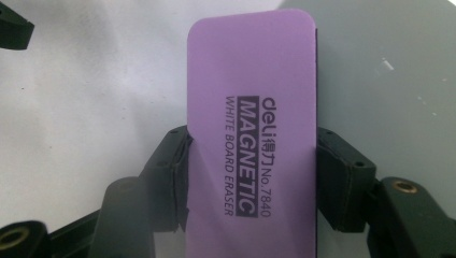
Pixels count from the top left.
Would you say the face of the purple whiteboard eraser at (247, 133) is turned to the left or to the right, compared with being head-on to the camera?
to the left
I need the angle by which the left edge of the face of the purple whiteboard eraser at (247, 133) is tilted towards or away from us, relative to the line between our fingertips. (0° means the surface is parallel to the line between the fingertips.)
14 degrees away from us
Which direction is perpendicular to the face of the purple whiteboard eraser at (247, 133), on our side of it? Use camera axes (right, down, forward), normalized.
(-0.24, -0.02, -0.97)
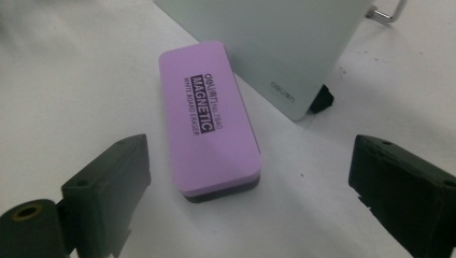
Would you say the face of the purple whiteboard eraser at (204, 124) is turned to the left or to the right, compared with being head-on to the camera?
to the left
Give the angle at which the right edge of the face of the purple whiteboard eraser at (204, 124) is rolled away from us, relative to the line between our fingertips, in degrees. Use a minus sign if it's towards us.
-5
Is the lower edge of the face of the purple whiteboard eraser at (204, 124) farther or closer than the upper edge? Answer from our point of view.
closer
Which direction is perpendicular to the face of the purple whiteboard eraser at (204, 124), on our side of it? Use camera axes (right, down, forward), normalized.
(-0.08, -0.50, -0.86)
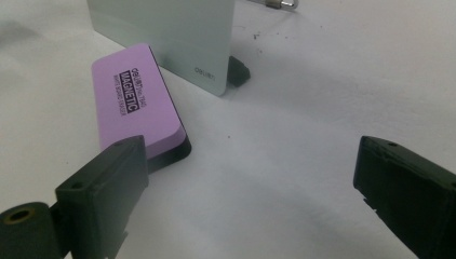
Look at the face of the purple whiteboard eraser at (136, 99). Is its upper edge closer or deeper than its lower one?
deeper
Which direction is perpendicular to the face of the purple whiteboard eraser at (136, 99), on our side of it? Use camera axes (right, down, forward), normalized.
(-0.14, -0.58, -0.80)
